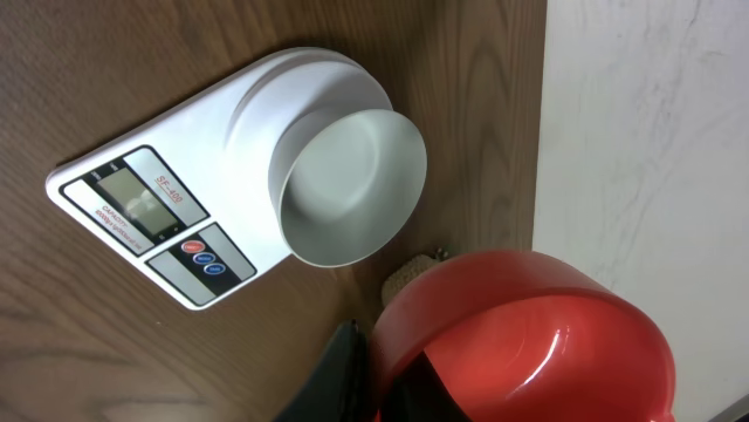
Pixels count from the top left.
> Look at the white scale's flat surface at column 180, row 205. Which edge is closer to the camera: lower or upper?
the upper edge
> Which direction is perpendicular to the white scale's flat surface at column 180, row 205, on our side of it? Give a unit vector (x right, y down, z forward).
x=0.47, y=0.56, z=-0.68
